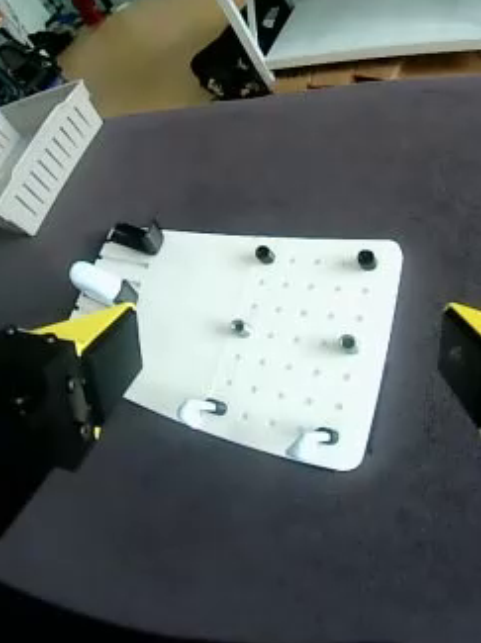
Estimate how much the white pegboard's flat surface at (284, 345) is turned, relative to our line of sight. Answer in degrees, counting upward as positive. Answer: 18
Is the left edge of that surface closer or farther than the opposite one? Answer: Farther
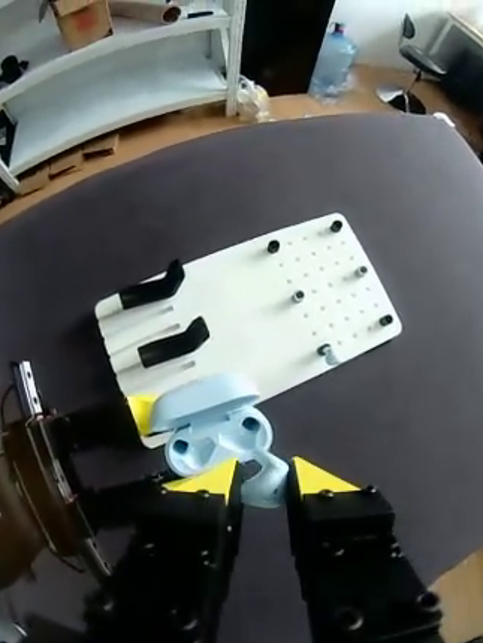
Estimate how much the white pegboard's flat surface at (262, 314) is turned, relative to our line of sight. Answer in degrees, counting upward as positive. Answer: 15
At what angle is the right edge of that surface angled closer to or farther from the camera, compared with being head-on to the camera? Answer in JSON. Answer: {"direction": "farther", "degrees": 7}
